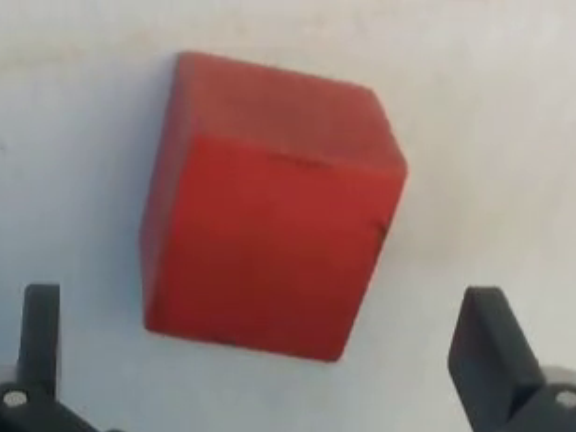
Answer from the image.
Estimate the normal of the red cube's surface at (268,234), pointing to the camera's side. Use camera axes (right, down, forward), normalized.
[0.07, 0.51, -0.86]
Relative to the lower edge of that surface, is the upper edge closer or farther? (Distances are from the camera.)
Closer.
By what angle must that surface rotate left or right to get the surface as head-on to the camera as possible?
Turn it left by 4 degrees.
